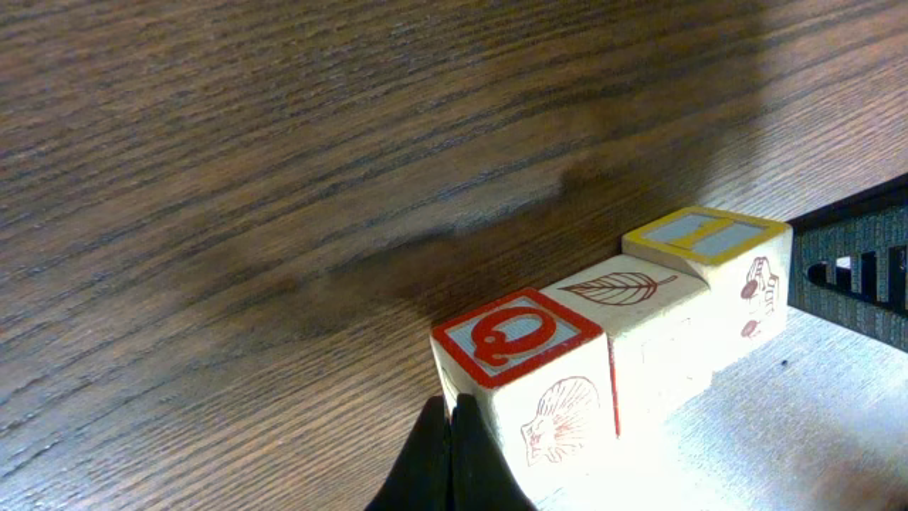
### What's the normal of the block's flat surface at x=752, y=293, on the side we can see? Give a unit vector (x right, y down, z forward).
[0.44, 0.21, -0.87]

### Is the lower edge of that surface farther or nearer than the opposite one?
Farther.

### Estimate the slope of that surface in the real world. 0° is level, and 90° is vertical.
2 degrees.

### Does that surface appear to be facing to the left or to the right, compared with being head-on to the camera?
To the right.

